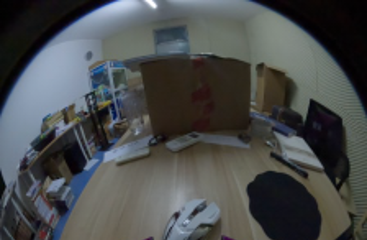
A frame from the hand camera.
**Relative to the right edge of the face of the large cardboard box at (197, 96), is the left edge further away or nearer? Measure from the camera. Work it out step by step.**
Normal (right, down, forward): [0.09, 0.29, -0.95]
Result: nearer

